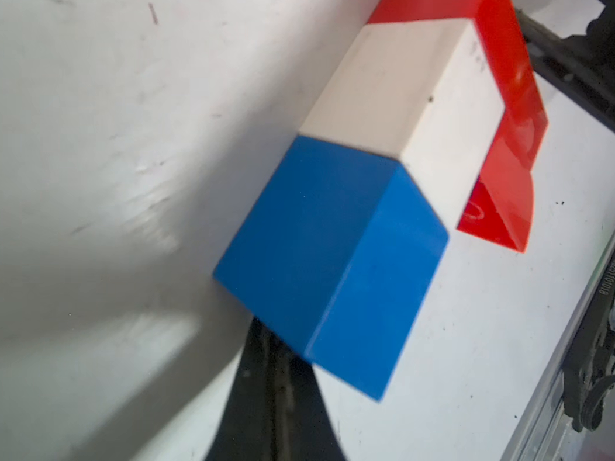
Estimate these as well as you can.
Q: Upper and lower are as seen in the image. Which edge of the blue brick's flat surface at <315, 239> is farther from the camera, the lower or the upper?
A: The upper edge
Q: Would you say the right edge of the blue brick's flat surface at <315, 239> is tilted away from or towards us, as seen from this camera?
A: Towards us
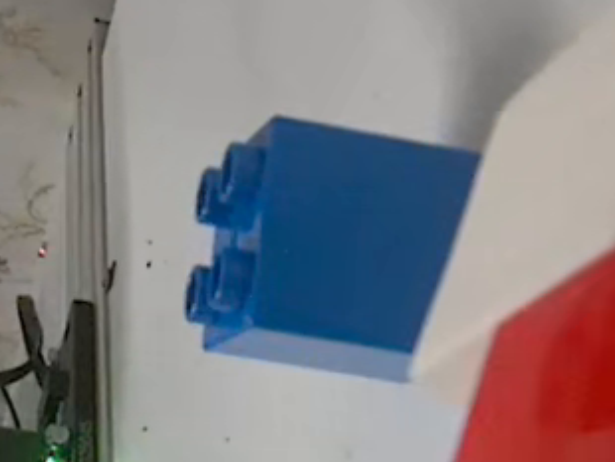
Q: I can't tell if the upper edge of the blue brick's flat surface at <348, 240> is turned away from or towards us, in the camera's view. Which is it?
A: Away from us
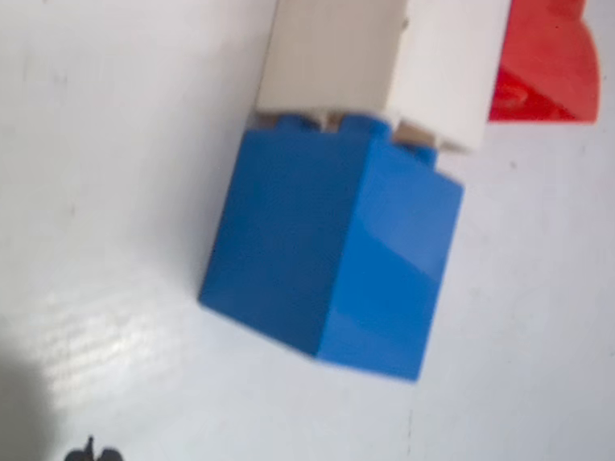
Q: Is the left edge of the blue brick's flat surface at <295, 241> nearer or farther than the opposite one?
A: Farther
